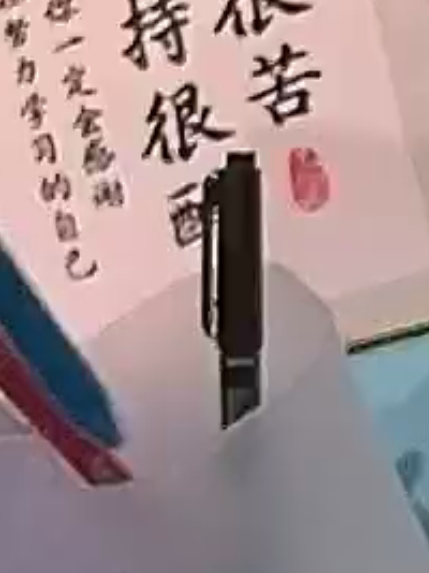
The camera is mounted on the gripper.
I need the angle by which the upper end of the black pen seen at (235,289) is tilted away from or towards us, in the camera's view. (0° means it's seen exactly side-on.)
Towards by 6 deg
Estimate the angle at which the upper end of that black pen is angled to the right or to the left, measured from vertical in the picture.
Left by 2 deg
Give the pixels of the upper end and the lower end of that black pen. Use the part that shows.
(231,151) and (243,426)
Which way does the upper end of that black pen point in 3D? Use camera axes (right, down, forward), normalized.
x=-0.06, y=-0.99, z=-0.11
